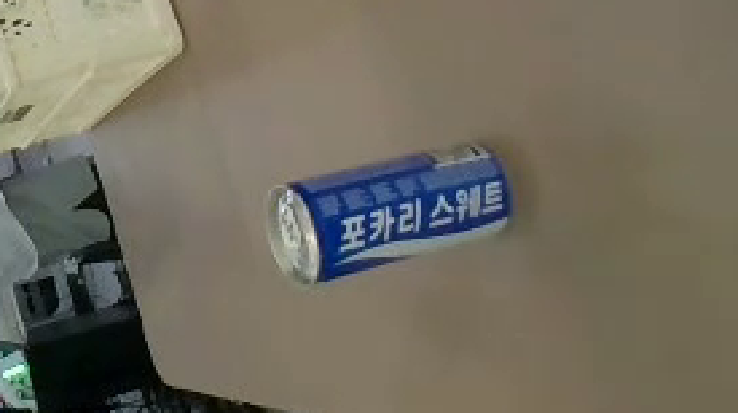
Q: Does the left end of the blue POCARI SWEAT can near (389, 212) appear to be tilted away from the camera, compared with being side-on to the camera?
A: nope
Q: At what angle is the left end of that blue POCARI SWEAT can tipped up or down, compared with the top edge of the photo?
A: down by 16 degrees
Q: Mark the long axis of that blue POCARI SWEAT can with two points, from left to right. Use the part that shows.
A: (271, 246) and (507, 180)
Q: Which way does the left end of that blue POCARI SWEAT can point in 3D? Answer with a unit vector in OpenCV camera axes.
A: (-0.82, 0.24, -0.52)
